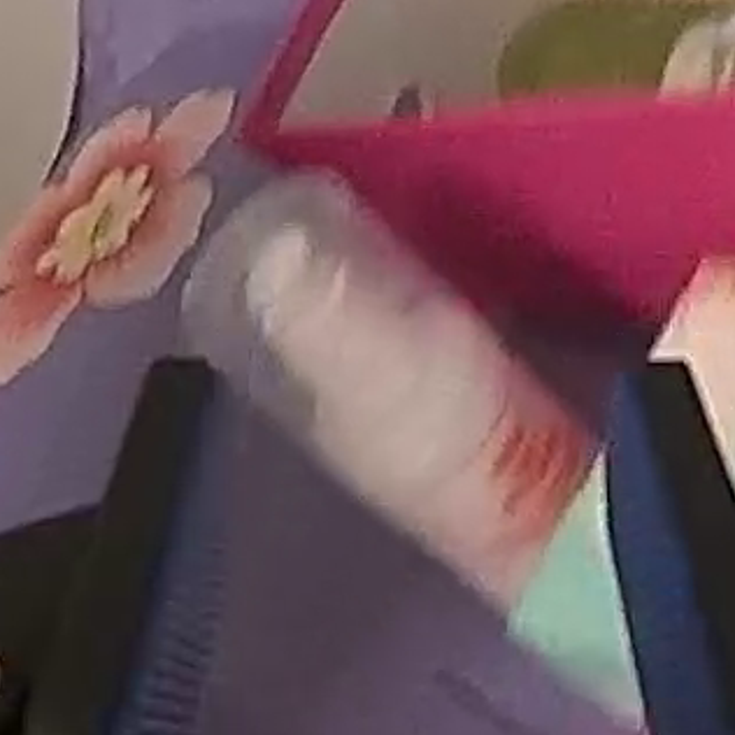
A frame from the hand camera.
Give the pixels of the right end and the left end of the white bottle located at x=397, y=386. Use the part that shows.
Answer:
x=569, y=550 and x=229, y=218
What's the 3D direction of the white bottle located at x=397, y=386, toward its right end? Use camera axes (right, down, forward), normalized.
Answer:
(0.67, 0.66, 0.33)
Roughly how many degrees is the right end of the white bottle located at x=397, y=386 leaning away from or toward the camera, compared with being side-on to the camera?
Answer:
21° away
